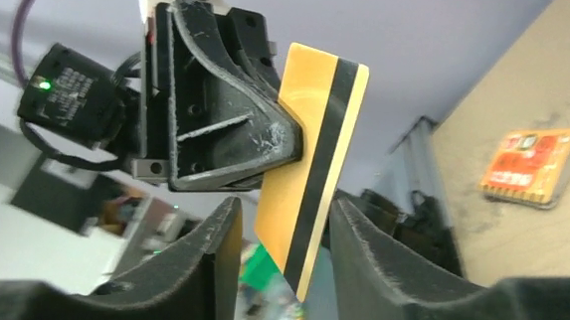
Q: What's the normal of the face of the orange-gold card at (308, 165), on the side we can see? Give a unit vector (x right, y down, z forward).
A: (-0.83, -0.08, -0.55)
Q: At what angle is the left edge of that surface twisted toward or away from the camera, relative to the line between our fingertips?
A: away by 56 deg
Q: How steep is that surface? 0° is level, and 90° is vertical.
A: 30 deg
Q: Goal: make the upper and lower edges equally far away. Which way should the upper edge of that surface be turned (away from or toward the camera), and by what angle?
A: turn it toward the camera by 7 deg
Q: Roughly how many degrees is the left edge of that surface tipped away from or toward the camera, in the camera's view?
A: away by 54 deg
